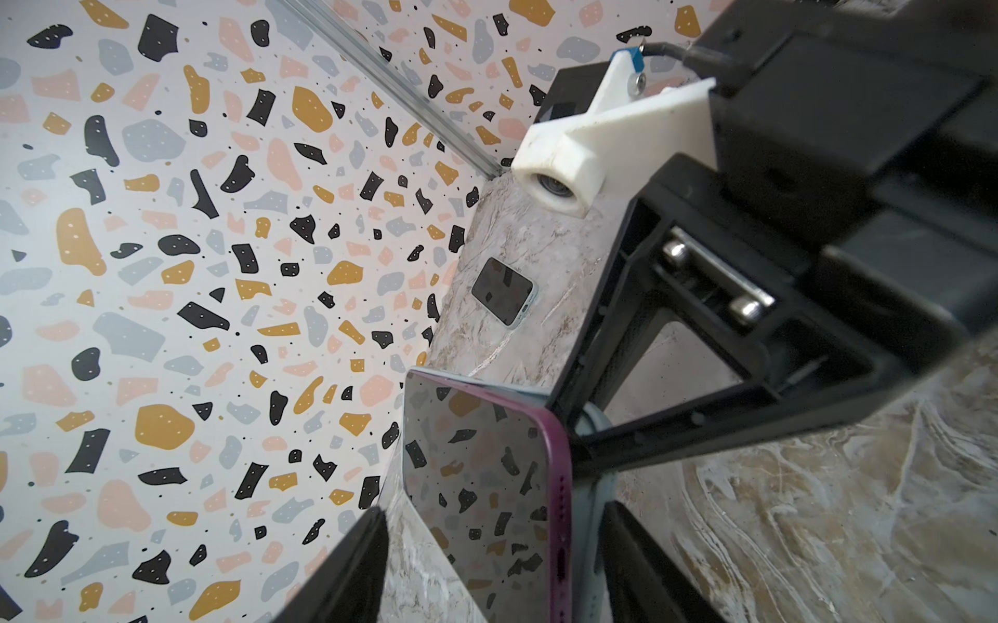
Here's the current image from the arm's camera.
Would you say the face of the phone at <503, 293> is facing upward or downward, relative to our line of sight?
upward
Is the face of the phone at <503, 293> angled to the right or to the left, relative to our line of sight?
to the left
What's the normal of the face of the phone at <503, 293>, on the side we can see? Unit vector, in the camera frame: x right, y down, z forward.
[-0.73, -0.35, -0.59]
